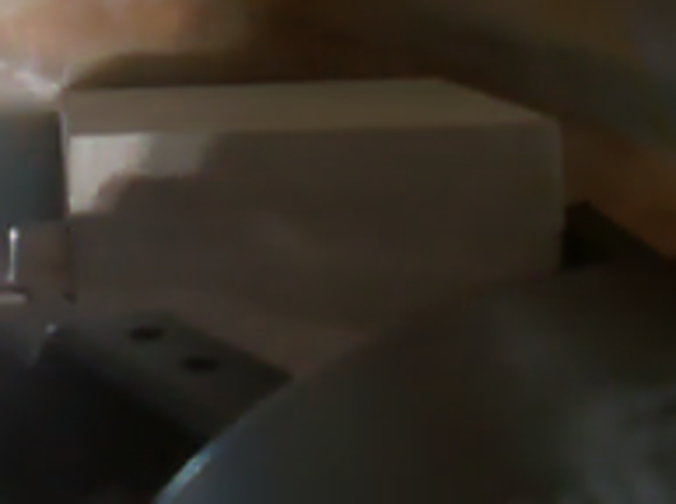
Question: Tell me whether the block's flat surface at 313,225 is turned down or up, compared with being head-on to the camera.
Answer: down

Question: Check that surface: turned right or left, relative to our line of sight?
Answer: right

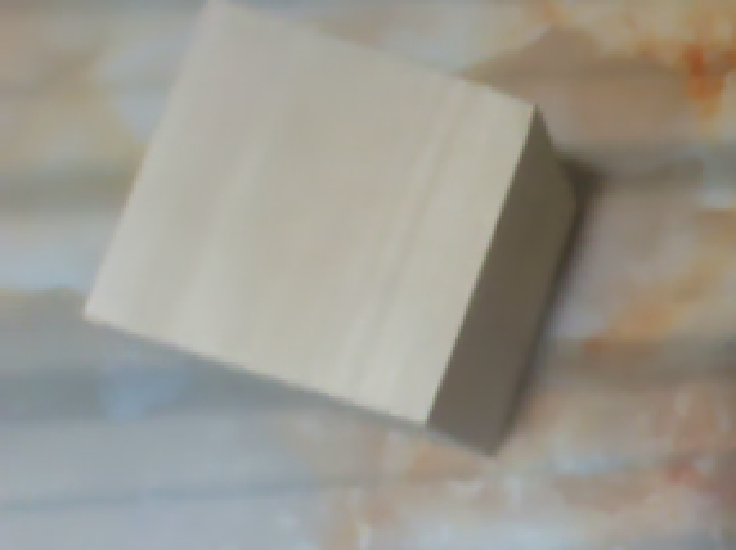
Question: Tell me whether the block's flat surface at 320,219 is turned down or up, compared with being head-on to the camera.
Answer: up

